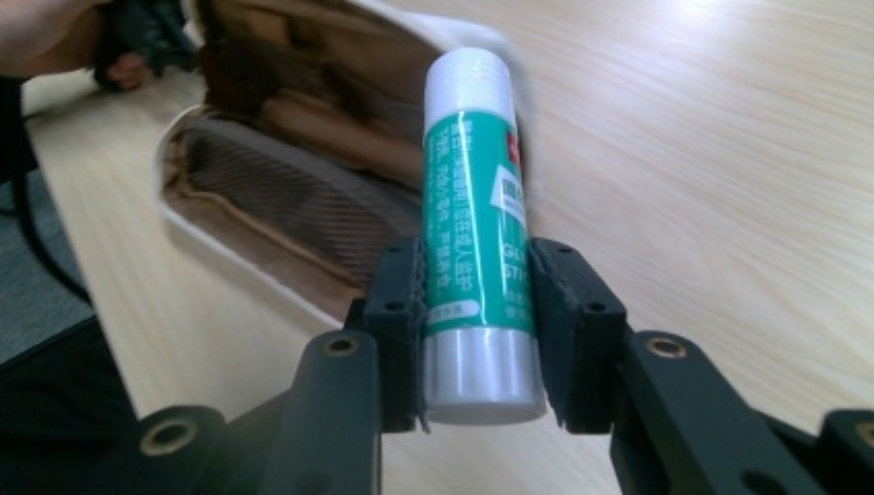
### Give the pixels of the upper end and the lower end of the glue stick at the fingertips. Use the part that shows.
(462, 48) and (485, 424)

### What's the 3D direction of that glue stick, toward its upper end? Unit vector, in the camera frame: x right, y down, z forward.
(-0.01, -0.86, 0.51)

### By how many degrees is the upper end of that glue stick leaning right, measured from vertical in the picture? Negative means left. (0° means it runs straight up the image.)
-4

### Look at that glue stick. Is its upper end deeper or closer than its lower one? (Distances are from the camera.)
deeper

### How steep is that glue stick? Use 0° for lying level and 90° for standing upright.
8°

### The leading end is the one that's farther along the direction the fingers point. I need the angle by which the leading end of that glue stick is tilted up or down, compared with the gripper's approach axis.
42° up

